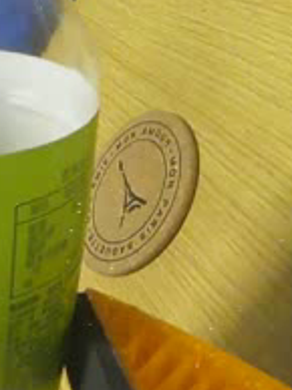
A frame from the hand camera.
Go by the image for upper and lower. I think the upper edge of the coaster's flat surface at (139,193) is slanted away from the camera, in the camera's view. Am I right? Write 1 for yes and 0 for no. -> 1
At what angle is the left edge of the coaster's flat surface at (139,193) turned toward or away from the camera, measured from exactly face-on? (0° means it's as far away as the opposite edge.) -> away by 52°
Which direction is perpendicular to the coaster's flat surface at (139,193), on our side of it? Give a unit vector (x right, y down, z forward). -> [-0.75, -0.29, -0.60]
